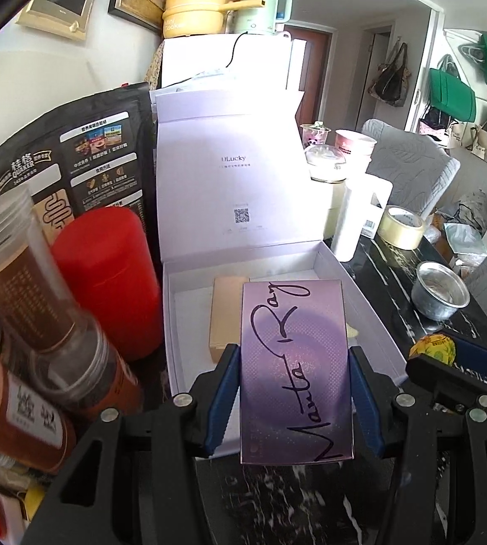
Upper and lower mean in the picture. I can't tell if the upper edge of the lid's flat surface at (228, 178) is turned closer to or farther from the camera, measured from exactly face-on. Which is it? farther from the camera
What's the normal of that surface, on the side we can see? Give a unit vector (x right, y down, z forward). [0.14, -0.13, -0.98]
